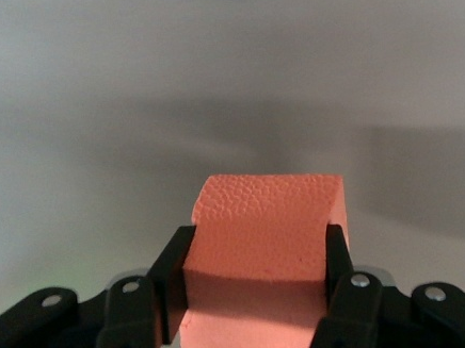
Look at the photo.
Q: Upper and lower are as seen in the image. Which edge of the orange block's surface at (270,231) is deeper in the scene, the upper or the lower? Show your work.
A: Normal (right, down, forward): (-0.12, -0.79, -0.60)
Result: Upper
